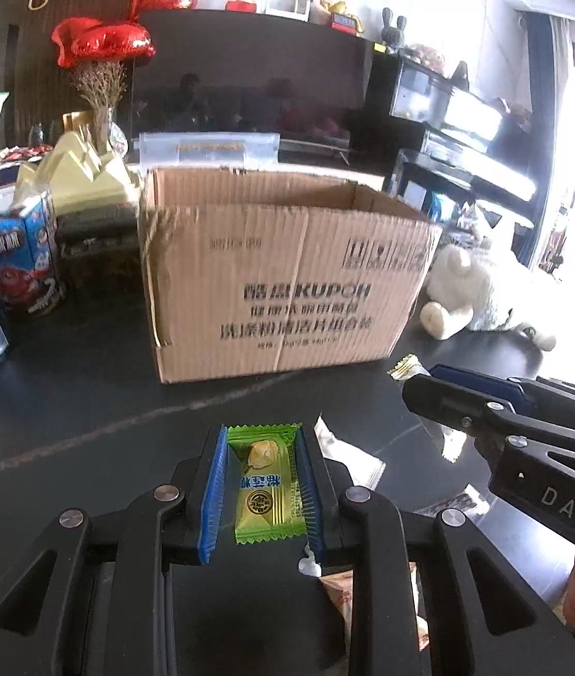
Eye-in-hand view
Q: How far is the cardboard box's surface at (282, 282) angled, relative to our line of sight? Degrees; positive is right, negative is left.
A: 20
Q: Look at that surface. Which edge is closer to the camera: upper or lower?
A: the upper edge
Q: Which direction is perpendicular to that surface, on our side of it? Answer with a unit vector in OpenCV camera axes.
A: x=0.30, y=0.66, z=-0.69
